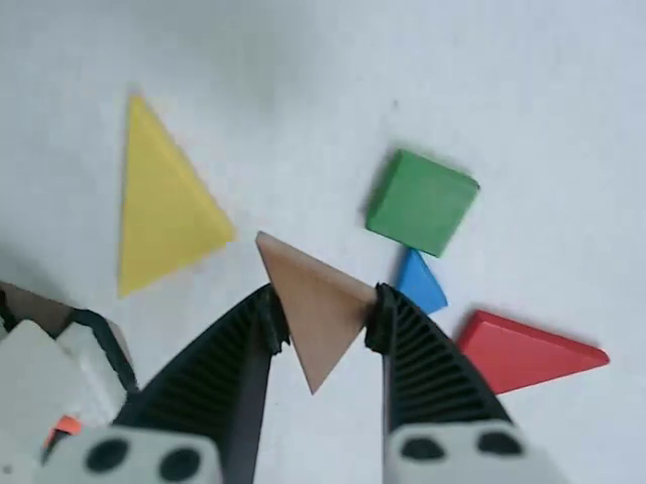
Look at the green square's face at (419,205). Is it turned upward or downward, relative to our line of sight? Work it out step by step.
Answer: Normal (right, down, forward): [-0.08, 0.41, -0.91]
Result: downward
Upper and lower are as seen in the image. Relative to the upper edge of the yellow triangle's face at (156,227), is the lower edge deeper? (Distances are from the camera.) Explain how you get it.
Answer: Normal (right, down, forward): [-0.10, 0.47, -0.88]
Result: yes
